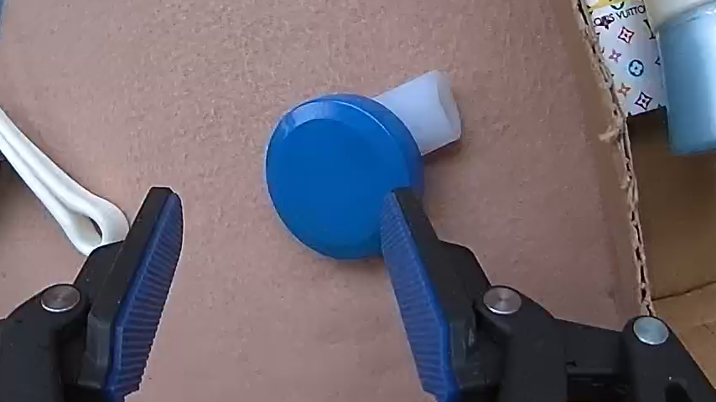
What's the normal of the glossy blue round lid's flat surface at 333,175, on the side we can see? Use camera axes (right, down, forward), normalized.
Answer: x=-0.46, y=0.29, z=-0.84
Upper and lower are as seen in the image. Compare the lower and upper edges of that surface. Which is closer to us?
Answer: upper
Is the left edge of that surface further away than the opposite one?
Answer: yes
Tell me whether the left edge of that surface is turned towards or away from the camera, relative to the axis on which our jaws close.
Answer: away
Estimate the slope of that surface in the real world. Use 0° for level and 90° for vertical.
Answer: 14 degrees
